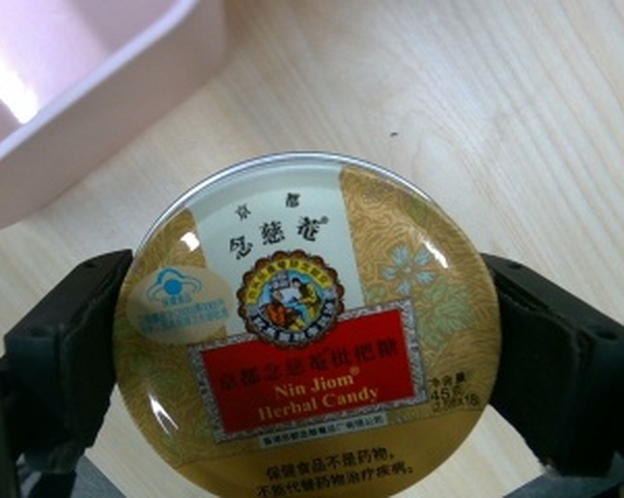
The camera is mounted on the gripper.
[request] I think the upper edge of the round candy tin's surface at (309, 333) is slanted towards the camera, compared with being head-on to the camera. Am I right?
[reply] Yes
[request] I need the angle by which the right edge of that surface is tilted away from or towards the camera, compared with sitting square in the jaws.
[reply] 1° towards the camera
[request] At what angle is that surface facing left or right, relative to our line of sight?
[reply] 6° right
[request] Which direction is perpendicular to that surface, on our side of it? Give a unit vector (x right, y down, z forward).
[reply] [0.10, 0.24, -0.97]
